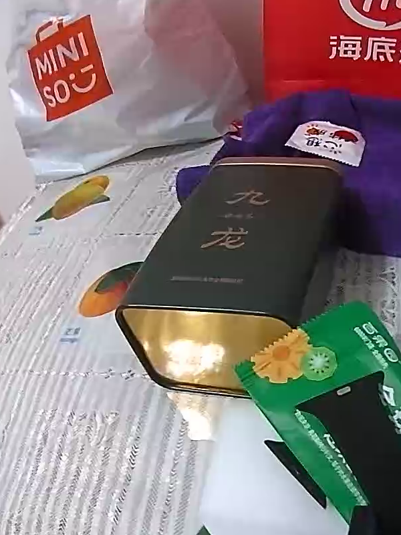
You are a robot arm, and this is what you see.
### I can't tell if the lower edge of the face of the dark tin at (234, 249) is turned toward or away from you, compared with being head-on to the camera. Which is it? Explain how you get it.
Normal (right, down, forward): [-0.23, -0.74, -0.63]
Result: Toward

